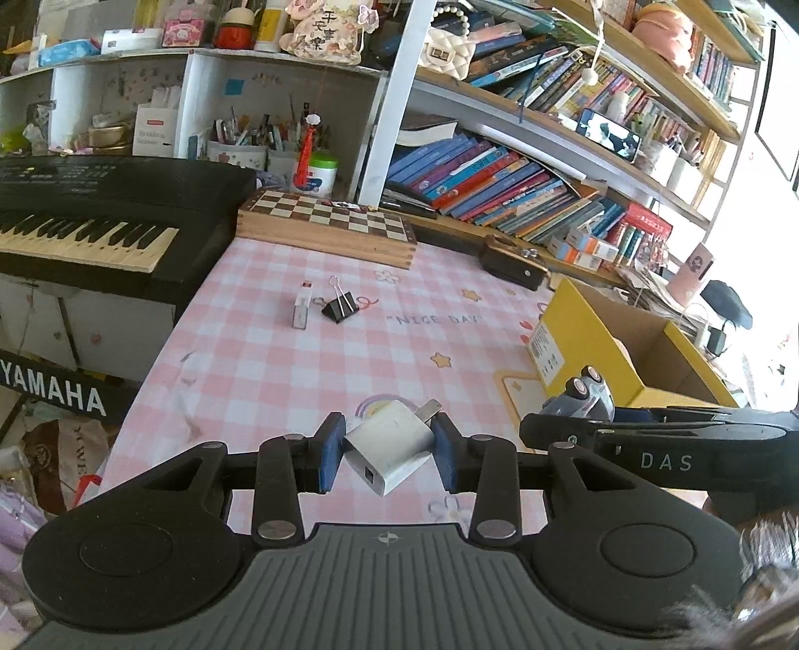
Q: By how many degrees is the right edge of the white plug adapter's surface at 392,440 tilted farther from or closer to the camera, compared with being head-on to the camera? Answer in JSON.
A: {"direction": "farther", "degrees": 2}
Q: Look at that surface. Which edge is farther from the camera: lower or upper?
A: upper
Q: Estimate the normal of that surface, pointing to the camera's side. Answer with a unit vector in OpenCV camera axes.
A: (0.04, -0.74, -0.67)
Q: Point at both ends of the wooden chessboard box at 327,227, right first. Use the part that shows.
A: 415,248 and 239,210
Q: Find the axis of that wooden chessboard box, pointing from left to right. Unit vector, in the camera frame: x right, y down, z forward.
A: (0.96, 0.21, 0.20)
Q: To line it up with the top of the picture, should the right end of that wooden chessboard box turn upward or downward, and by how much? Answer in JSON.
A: {"turn": "up", "degrees": 12}
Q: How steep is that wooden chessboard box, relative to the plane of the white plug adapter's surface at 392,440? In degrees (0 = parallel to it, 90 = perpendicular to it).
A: 14 degrees
